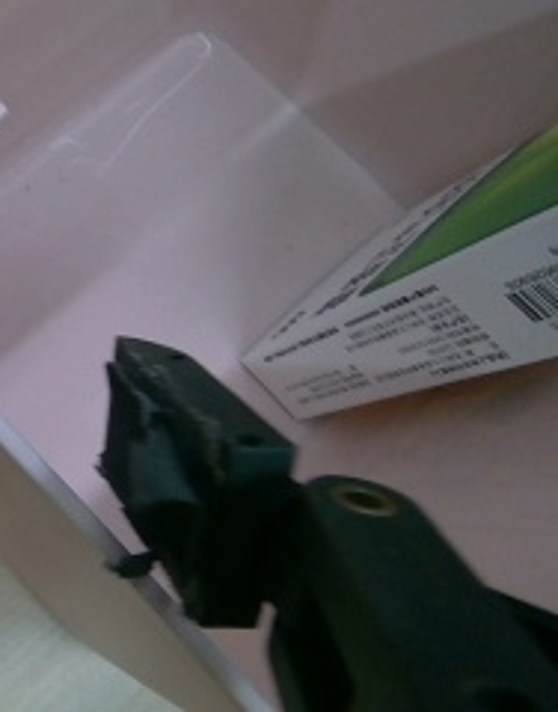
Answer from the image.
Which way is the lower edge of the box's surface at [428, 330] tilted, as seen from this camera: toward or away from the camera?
Away from the camera.
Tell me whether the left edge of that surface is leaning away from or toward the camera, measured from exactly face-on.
Away from the camera.
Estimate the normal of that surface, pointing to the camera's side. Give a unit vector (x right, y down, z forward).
[-0.59, 0.56, -0.58]
